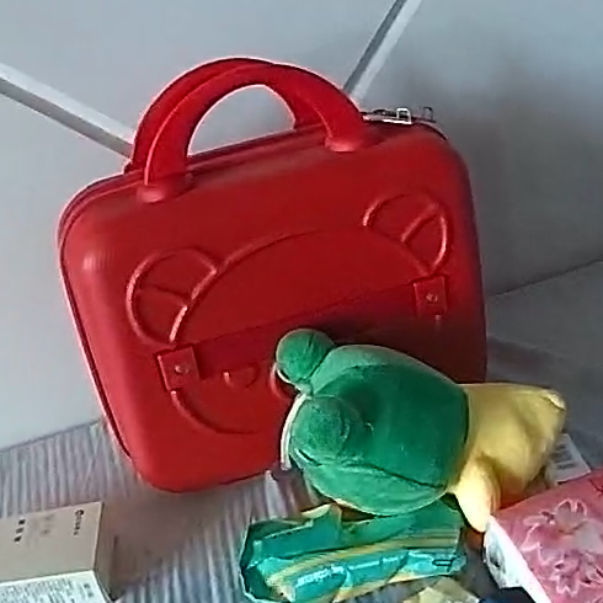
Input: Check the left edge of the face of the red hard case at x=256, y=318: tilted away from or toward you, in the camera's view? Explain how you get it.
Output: Normal (right, down, forward): (0.26, 0.34, -0.91)
Result: toward
